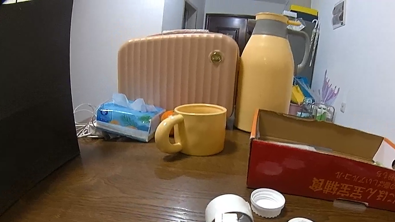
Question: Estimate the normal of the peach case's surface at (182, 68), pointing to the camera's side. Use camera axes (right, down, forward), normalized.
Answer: (-0.18, 0.20, -0.96)

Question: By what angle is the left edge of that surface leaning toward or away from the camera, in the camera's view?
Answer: Away by 14 degrees.

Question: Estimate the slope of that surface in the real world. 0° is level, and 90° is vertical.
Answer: 90 degrees.

